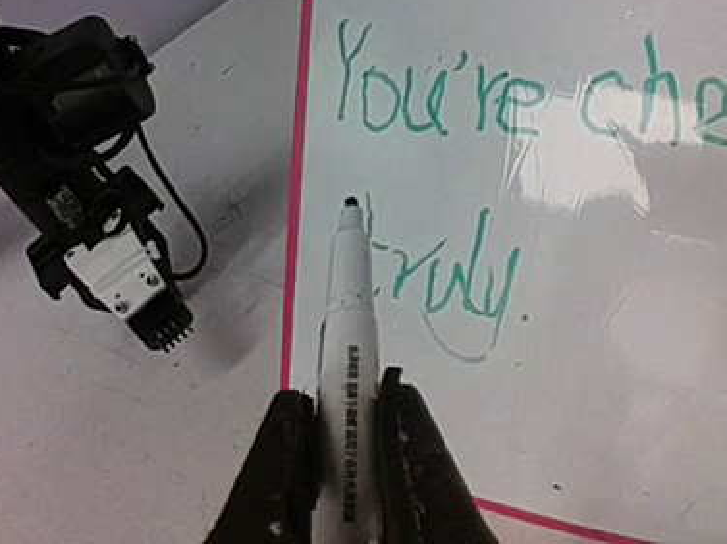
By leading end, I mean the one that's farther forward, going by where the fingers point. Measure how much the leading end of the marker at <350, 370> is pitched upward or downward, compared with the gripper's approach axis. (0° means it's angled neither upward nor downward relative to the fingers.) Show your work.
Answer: Ends: upper <354, 197>; lower <344, 543>
Axis, lower to upper (right, down, forward): x=0.00, y=-0.63, z=0.78
Fingers: x=-0.03, y=-0.68, z=0.73
Result: Down by 4 deg.
